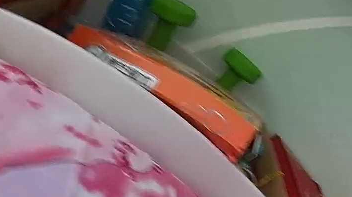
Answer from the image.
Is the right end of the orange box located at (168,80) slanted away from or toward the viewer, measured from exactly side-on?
Toward.
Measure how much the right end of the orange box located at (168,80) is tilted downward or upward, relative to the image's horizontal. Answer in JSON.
{"direction": "down", "degrees": 33}
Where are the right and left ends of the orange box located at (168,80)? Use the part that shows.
(254,146) and (74,28)
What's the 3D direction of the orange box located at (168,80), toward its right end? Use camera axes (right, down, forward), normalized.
[0.78, 0.57, -0.26]
